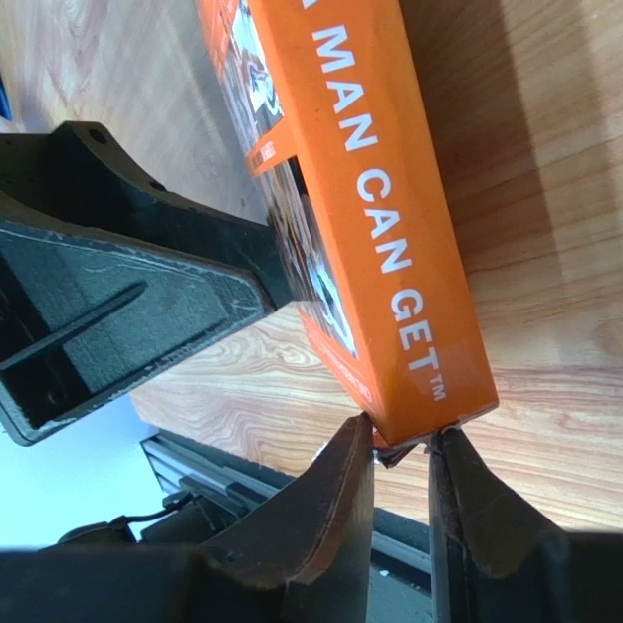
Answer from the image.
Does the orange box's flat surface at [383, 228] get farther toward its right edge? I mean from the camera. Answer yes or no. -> Yes
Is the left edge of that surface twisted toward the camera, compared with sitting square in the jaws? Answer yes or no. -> Yes
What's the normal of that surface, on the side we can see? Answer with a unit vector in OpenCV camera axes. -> [0.10, 0.11, -0.99]
